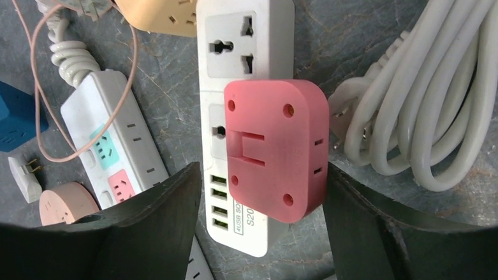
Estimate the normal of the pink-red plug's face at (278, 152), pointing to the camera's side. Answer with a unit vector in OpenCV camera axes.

(-0.67, 0.20, -0.71)

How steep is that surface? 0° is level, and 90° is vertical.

9 degrees.

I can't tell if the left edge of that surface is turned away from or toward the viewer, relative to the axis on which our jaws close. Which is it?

Away from the viewer.

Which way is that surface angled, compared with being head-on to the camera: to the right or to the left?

To the left.

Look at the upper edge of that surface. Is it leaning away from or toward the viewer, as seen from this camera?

Toward the viewer.

